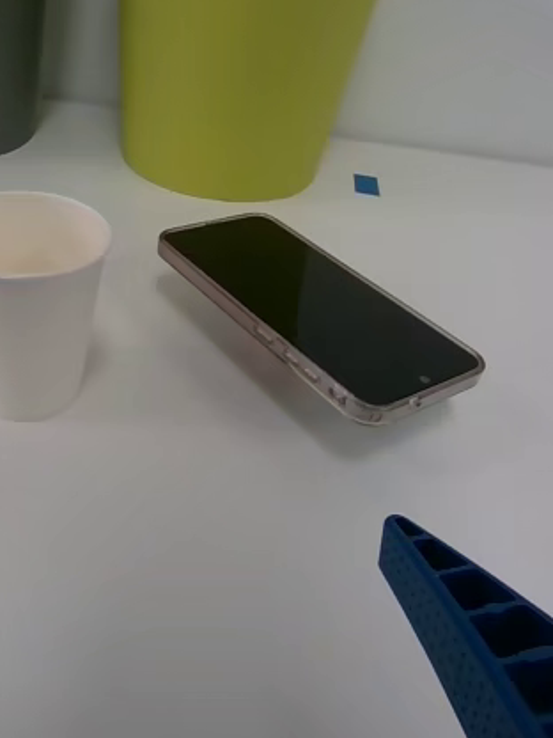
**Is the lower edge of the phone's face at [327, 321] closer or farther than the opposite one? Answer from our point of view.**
Closer

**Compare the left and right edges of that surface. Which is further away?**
Right

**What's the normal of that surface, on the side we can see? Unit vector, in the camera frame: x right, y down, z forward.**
(0.21, -0.78, -0.60)

